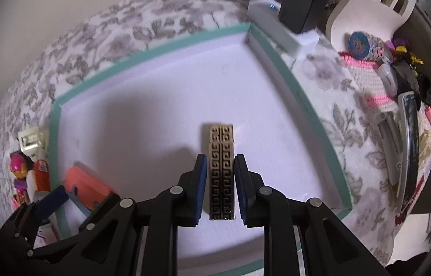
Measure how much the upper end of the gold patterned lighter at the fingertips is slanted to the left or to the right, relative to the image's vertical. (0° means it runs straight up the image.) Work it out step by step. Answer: Ends: upper (219, 123); lower (223, 219)
Result: Left by 2 degrees
